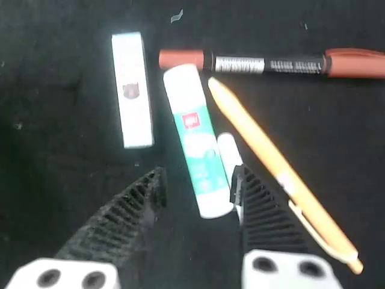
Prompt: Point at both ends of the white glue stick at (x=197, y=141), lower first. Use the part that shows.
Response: (x=217, y=217) and (x=178, y=66)

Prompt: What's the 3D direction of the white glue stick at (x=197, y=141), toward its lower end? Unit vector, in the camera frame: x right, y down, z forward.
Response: x=0.26, y=0.97, z=0.01

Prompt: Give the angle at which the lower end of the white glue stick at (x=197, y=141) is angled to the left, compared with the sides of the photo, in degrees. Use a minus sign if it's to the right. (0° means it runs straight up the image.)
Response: -15

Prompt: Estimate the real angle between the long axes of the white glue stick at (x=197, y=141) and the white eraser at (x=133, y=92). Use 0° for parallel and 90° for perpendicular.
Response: 8°

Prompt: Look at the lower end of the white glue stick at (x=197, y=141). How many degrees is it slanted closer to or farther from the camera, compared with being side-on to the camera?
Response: 0°

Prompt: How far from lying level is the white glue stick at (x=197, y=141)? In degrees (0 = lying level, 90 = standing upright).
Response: 3°

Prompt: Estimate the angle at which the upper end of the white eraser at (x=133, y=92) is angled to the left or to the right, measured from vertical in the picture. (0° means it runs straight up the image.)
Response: 7° left

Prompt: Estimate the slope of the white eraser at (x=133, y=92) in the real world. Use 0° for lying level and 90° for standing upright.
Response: 3°

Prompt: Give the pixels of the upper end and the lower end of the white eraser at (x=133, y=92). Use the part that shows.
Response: (x=126, y=32) and (x=140, y=147)

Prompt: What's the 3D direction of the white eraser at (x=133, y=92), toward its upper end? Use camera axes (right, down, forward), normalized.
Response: x=-0.12, y=-0.99, z=0.00

